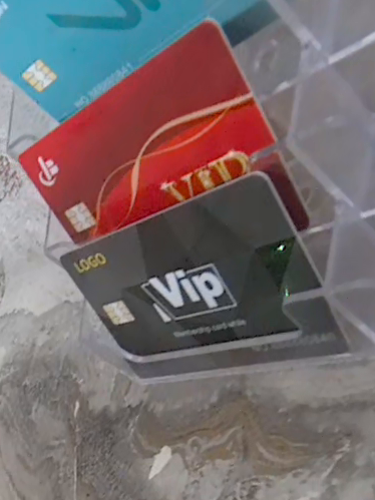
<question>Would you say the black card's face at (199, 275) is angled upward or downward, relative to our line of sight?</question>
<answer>Down.</answer>
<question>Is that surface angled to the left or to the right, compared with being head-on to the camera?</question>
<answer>Left.</answer>
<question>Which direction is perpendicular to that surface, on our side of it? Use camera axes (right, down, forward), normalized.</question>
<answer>x=-0.47, y=0.62, z=-0.63</answer>
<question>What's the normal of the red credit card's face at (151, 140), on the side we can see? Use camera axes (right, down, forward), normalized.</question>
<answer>x=-0.48, y=0.61, z=-0.63</answer>
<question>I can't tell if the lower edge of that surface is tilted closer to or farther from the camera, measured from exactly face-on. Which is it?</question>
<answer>Farther.</answer>
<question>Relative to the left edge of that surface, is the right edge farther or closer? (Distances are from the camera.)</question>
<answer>Closer.</answer>
